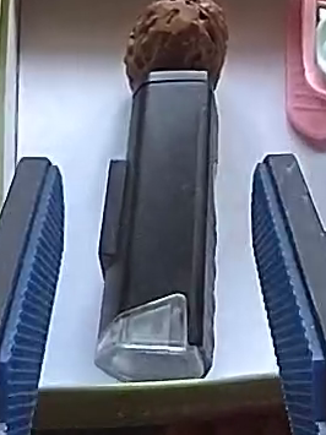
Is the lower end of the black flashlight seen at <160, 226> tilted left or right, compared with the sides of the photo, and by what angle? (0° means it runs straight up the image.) 4° left
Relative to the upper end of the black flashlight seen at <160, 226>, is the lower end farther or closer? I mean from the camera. Closer
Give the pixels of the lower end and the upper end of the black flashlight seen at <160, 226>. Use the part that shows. <148, 382> and <172, 69>
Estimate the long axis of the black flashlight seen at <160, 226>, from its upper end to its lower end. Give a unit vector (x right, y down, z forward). [-0.06, 0.87, -0.49]
